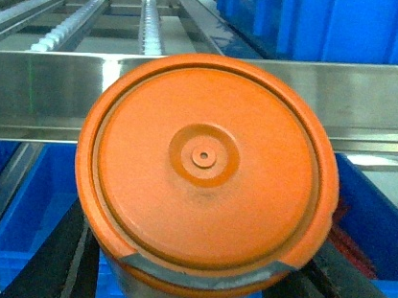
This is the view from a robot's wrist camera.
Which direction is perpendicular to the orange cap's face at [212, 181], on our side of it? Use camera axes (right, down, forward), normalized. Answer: x=0.16, y=-0.15, z=-0.98
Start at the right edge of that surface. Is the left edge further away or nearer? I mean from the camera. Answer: nearer
